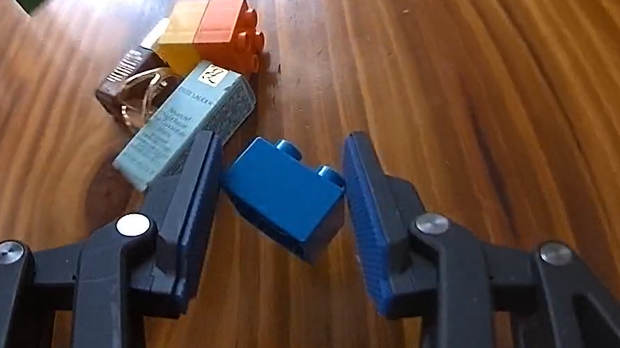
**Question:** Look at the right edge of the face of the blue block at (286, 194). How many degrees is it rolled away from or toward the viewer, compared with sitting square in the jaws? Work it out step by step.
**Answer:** Normal (right, down, forward): (-0.03, -0.38, -0.92)
Line between the fingertips: (1.00, -0.01, 0.07)
Result: toward by 5 degrees

